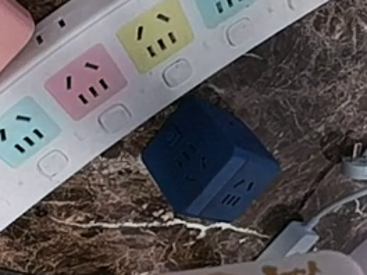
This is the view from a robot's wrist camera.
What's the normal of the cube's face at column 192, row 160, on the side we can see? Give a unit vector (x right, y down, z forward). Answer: [-0.63, -0.27, -0.73]
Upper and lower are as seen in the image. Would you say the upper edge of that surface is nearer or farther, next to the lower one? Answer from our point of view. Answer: Farther
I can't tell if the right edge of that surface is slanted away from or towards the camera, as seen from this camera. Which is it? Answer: Towards
